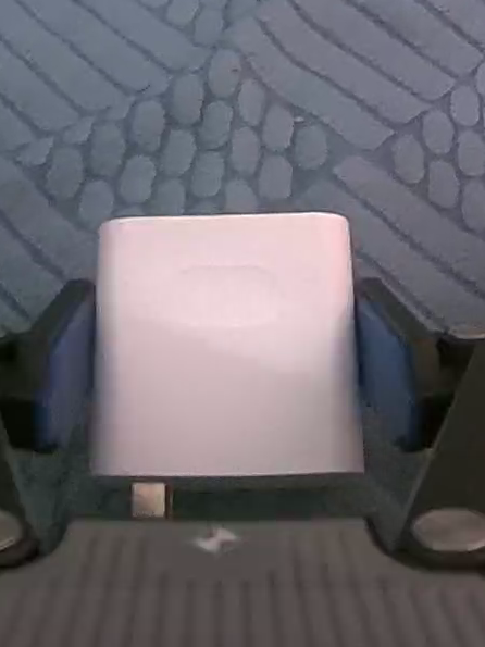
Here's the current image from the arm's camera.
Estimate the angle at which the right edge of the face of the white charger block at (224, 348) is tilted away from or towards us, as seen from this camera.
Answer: towards us by 2 degrees
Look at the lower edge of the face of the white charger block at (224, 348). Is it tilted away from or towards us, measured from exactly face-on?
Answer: towards us
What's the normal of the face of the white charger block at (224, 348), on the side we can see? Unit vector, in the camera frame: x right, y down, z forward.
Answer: [-0.02, -0.21, -0.98]
